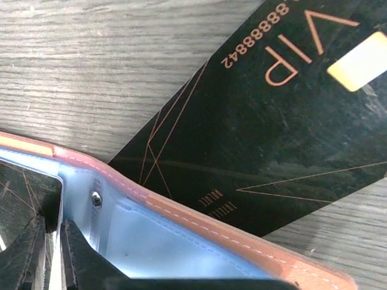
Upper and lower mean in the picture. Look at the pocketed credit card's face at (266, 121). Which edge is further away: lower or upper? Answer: The lower edge
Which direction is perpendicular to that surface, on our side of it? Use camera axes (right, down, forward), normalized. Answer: [-0.15, 0.43, -0.89]
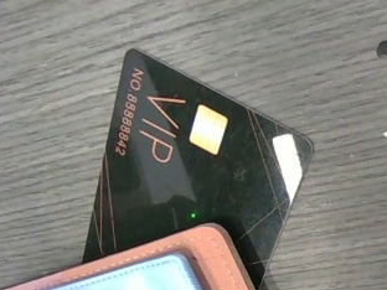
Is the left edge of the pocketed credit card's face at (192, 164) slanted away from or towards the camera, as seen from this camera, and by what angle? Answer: 33° away from the camera
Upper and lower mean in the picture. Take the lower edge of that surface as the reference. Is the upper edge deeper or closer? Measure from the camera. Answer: Closer
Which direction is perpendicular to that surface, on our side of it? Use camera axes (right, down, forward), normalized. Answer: [-0.53, 0.19, -0.83]
